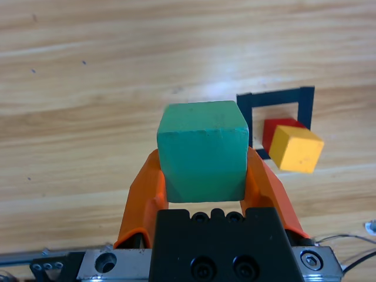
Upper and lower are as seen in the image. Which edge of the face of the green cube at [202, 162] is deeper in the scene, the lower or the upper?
Lower
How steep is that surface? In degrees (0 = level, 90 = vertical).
4°
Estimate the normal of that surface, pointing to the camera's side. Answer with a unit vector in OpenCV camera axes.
(-0.05, 0.44, -0.90)
